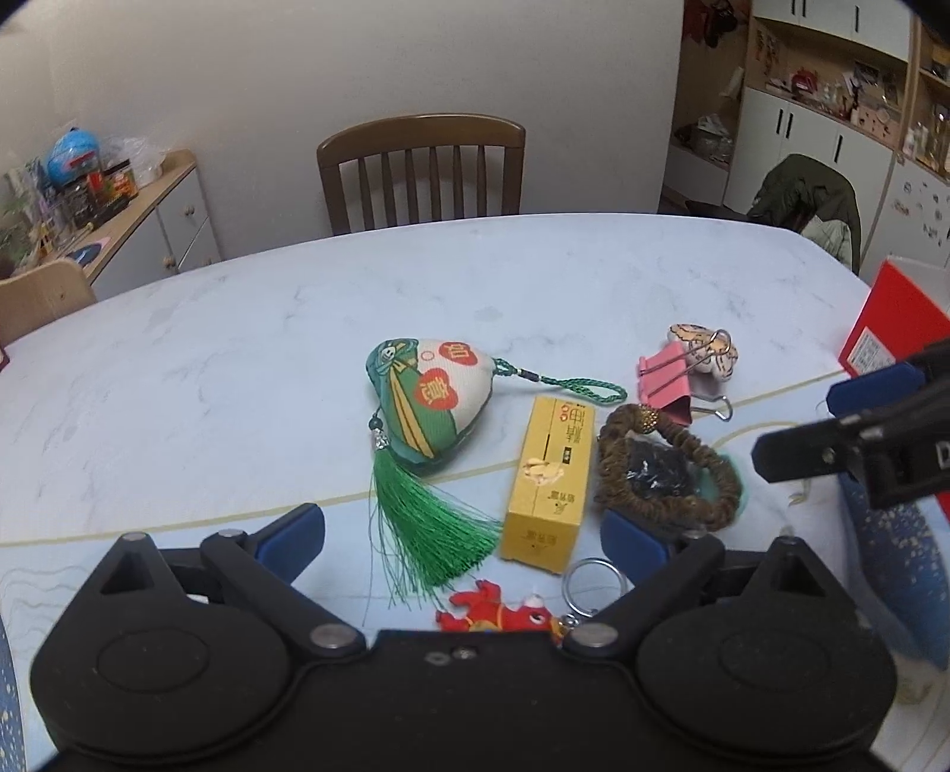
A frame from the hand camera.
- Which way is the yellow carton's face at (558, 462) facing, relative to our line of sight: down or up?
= Up
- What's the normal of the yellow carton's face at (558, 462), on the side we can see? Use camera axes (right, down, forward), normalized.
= x=0.02, y=-0.73, z=-0.68
